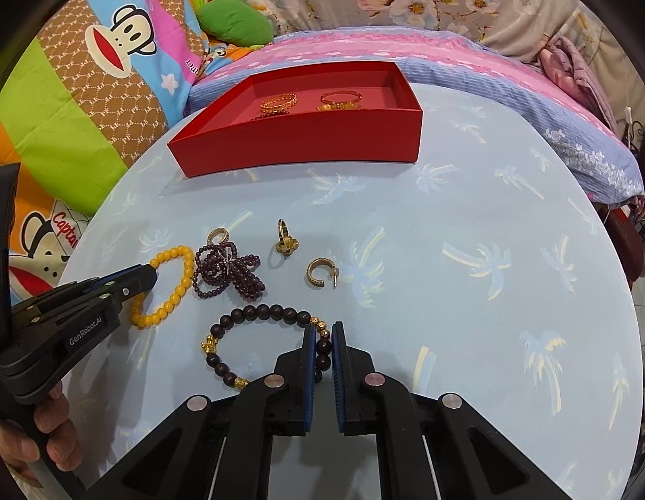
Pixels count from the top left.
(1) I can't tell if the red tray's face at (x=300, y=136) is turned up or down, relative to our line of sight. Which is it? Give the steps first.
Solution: Normal (right, down, forward): x=-0.13, y=0.83, z=-0.55
Result: Down.
